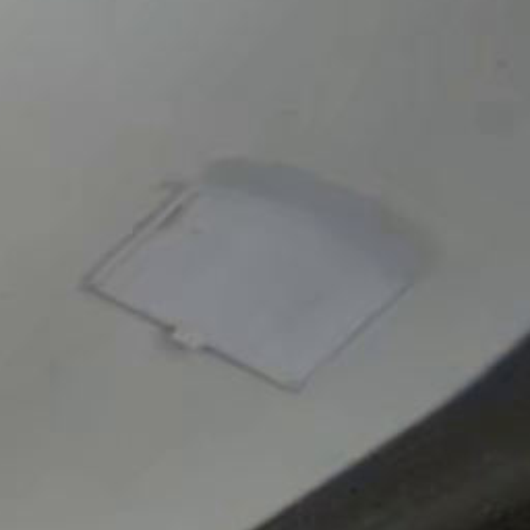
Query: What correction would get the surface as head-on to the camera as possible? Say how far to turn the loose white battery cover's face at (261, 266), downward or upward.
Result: turn it down by 41°
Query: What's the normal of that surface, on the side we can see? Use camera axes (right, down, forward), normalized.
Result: x=0.28, y=-0.63, z=-0.72
